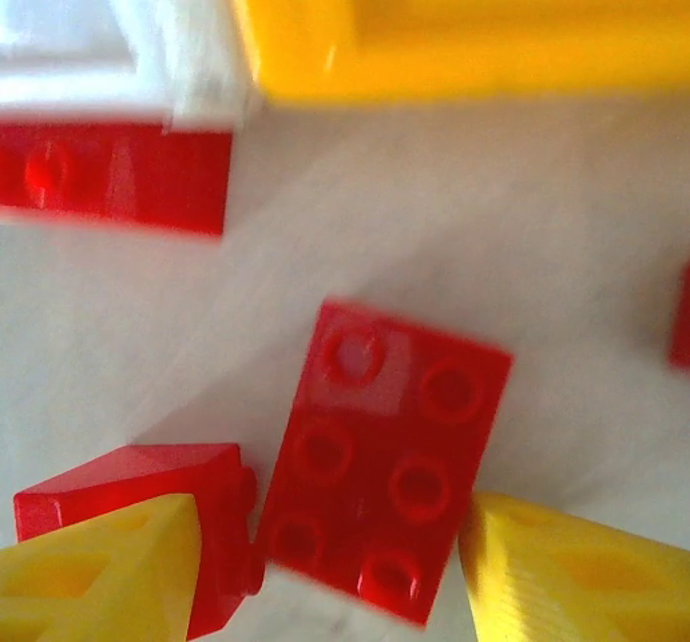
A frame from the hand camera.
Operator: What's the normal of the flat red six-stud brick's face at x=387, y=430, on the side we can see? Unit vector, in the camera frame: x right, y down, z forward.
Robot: x=-0.13, y=0.02, z=-0.99
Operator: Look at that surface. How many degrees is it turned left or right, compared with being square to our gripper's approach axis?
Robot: 11 deg left.
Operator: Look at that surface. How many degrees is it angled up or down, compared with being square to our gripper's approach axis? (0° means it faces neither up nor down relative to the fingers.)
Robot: 25 deg up.
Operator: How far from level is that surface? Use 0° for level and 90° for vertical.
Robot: 4 deg.
